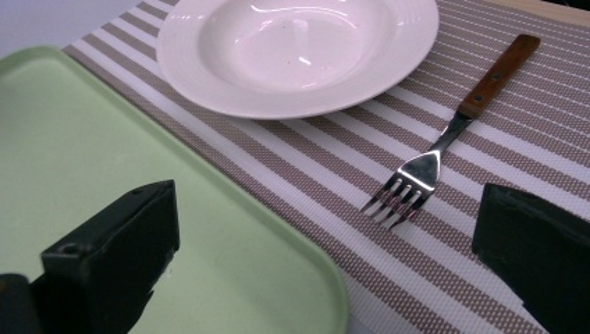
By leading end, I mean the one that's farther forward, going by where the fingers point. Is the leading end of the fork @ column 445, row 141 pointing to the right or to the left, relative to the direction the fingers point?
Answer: right
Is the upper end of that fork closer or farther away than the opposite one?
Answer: farther away
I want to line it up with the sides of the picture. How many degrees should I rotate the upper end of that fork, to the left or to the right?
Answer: turn it left by 38°
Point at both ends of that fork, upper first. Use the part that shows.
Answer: column 529, row 35 and column 379, row 225
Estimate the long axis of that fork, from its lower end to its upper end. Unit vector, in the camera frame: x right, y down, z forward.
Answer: [0.67, -0.70, 0.26]
